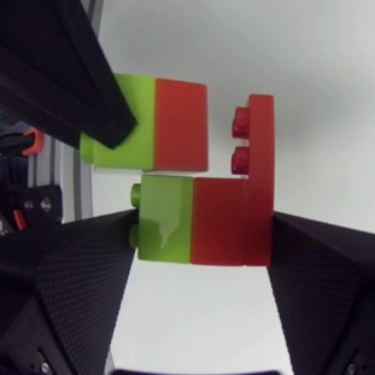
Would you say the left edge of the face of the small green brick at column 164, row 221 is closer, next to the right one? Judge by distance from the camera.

no

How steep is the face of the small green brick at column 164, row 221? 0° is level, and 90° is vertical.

24 degrees

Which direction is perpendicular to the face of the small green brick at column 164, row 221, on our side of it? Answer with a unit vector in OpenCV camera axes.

[-0.12, -0.01, -0.99]

